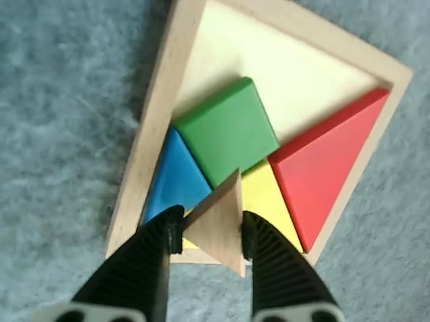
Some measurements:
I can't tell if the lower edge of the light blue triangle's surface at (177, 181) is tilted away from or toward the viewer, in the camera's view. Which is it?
Away
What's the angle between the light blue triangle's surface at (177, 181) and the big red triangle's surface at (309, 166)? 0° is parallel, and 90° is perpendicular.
2 degrees
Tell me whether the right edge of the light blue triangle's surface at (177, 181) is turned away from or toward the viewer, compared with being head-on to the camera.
Away
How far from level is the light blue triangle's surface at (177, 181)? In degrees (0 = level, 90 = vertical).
3 degrees
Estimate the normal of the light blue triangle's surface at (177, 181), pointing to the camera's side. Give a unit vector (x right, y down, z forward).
x=0.34, y=0.43, z=-0.84
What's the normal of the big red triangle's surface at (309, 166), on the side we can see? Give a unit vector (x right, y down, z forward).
x=0.36, y=0.40, z=-0.84
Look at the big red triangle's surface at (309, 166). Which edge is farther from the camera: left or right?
Right
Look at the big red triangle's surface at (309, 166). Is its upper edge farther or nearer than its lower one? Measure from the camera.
Nearer
